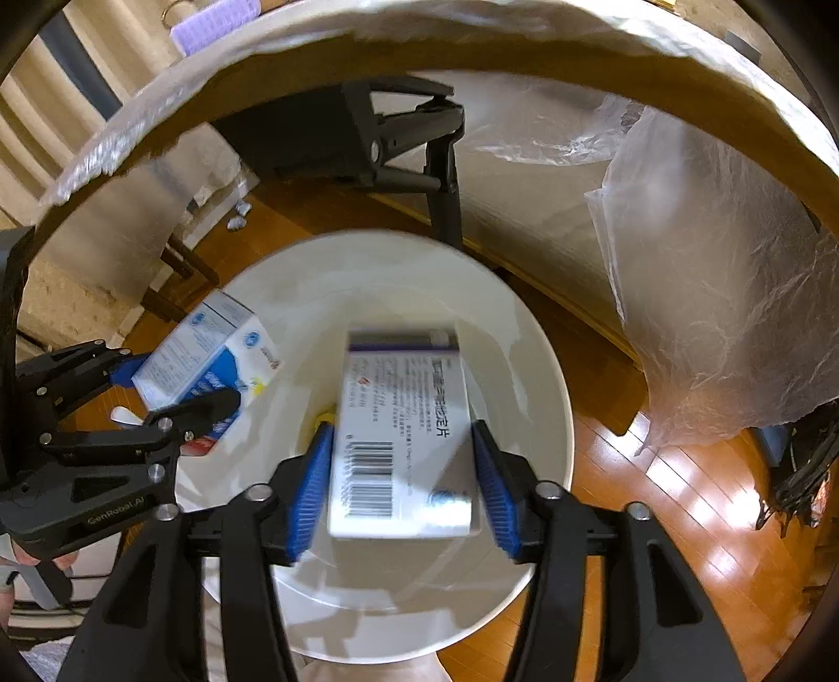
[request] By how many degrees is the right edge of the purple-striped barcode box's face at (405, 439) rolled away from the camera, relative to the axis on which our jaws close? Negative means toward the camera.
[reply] 1
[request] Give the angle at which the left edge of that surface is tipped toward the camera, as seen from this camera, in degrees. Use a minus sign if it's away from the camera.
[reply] 1
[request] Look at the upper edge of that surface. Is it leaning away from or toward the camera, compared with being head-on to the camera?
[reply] away
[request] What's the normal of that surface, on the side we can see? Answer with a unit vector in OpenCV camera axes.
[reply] x=0.06, y=-0.64, z=-0.76
